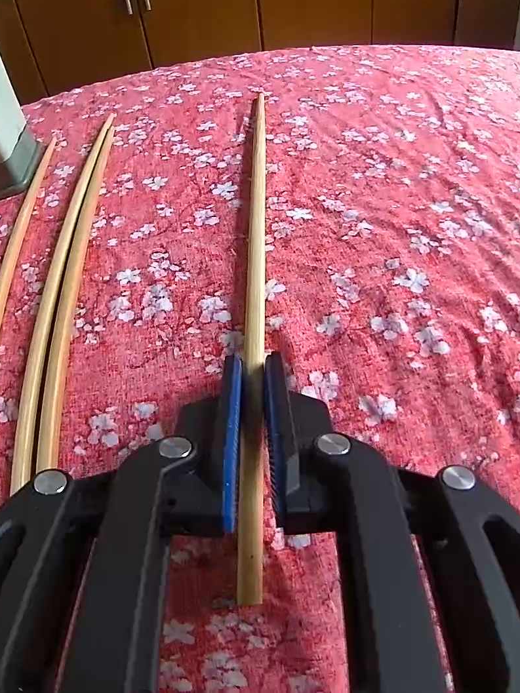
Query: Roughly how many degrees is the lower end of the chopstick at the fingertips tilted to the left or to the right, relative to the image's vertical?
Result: 1 degree left.
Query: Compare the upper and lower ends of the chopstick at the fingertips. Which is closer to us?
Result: Lower.
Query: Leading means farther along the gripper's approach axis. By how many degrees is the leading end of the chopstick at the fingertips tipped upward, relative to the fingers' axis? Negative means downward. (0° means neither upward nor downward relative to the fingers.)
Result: 34
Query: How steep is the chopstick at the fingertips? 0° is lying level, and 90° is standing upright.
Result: 1 degree.
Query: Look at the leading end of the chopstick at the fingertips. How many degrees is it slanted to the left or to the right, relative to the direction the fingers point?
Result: 1 degree right.
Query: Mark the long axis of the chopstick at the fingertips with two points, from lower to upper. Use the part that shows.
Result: column 248, row 605 and column 259, row 92
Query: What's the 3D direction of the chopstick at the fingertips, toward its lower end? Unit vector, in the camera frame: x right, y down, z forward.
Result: (-0.01, 0.87, -0.49)
